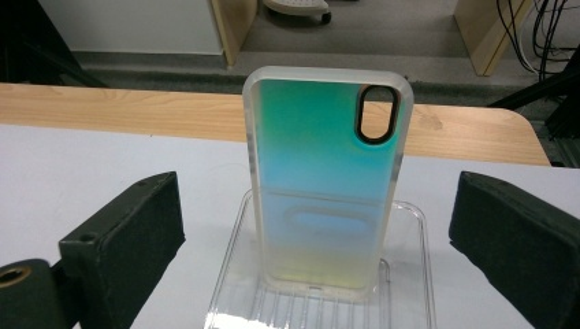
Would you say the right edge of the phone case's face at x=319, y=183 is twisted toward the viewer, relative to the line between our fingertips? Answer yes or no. Yes
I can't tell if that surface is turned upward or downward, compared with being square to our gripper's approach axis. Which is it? Down
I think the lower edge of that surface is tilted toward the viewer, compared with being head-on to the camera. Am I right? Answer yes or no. No
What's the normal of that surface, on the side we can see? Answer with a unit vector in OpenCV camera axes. (-0.16, 0.55, -0.82)
